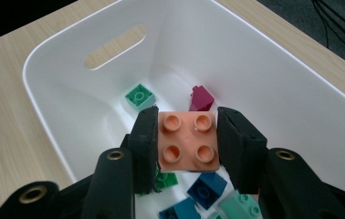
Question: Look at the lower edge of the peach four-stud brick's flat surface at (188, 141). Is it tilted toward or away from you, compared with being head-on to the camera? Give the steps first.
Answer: Normal (right, down, forward): x=0.03, y=-0.37, z=-0.93
Result: toward me

